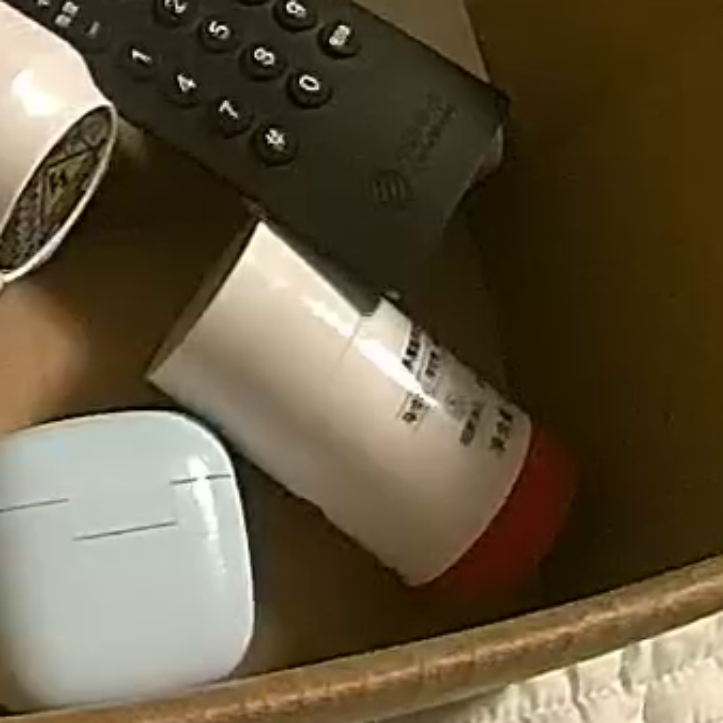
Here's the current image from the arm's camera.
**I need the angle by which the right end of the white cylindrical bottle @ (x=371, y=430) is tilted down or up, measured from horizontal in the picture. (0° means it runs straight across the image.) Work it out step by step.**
Ends: right (x=542, y=563); left (x=194, y=300)
Result: 37° down

